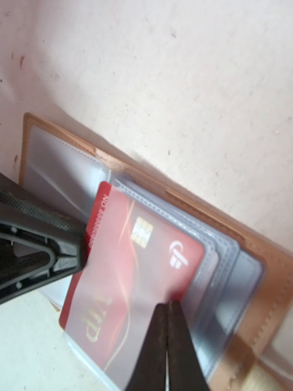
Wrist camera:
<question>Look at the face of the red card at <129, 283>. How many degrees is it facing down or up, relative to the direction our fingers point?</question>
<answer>up by 22°</answer>
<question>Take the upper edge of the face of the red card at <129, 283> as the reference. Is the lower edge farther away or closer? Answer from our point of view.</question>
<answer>farther away</answer>
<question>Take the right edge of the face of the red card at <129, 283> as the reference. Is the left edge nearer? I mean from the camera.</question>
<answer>no</answer>
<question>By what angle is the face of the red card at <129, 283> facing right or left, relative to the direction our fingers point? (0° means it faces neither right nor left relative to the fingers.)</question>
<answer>left by 30°</answer>
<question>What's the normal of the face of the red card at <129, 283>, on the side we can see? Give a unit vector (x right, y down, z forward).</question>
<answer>[-0.54, 0.11, -0.83]</answer>
